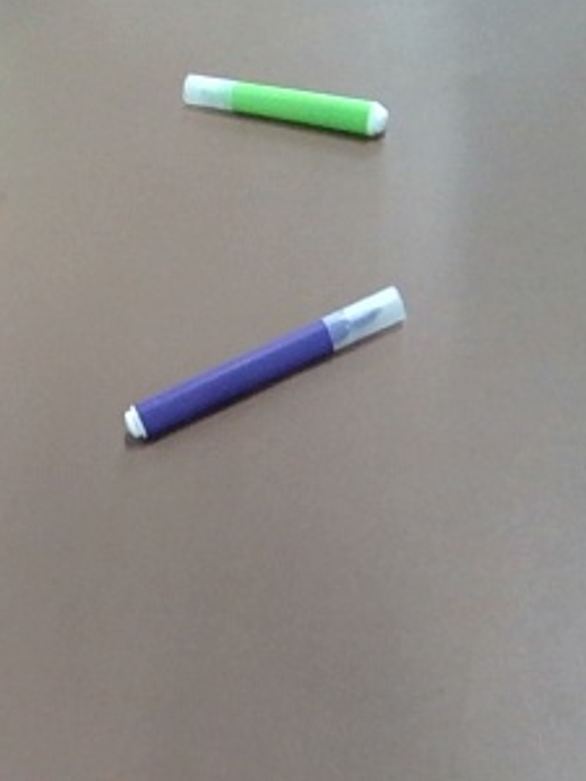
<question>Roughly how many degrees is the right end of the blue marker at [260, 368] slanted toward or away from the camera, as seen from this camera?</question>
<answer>away by 12 deg</answer>
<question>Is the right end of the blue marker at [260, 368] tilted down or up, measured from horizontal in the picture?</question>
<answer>up</answer>
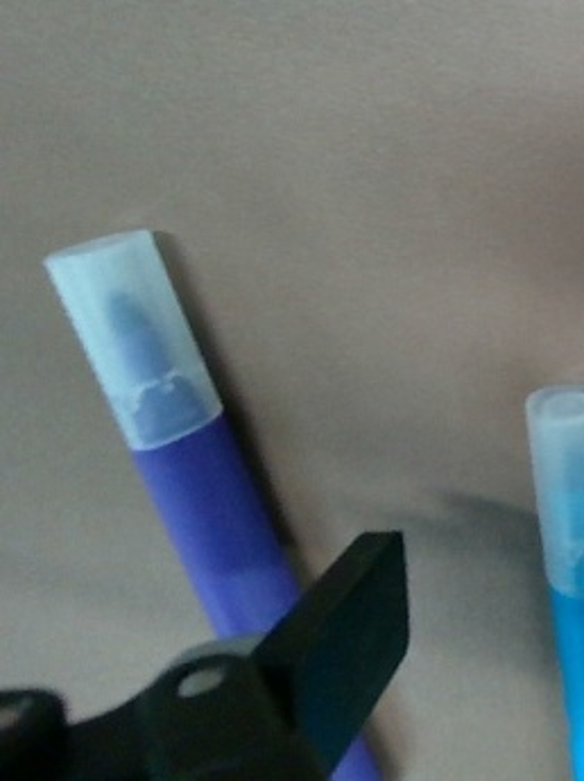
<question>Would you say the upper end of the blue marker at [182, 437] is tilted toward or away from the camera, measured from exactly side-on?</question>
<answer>toward</answer>
